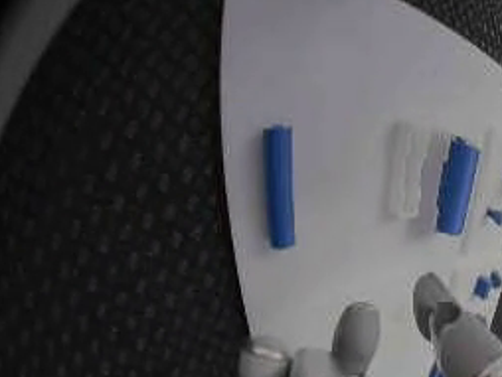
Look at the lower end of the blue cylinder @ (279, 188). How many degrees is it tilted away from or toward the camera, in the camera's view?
11° away
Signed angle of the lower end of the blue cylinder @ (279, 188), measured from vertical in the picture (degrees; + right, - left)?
2
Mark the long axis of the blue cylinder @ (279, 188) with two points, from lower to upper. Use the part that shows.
(282, 248) and (278, 126)
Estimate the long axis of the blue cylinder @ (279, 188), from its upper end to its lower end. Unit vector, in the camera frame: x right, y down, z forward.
(0.11, 0.98, 0.18)
